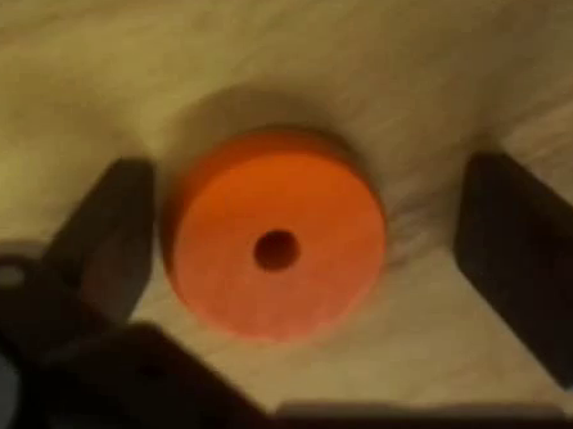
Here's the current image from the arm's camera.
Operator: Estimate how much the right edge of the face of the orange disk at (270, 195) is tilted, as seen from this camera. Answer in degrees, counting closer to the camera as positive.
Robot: -13
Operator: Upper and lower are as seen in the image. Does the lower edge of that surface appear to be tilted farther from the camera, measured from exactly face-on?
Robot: yep
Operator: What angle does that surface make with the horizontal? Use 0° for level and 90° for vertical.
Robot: 2 degrees
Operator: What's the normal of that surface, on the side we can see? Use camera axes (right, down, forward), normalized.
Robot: [0.21, 0.47, -0.86]
